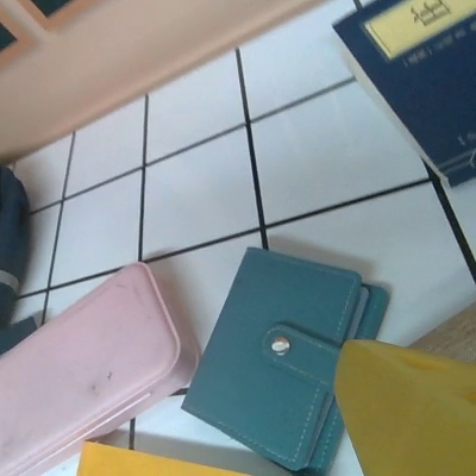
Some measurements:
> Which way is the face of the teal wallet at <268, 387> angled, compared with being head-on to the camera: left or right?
left
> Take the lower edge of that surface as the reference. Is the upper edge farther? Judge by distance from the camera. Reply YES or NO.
YES
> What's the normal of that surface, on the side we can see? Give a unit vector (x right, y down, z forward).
(-0.39, -0.44, -0.81)
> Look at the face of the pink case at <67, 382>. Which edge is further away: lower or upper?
the upper edge
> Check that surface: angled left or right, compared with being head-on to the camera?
left
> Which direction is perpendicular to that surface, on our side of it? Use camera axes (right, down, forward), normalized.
(-0.41, -0.45, -0.80)
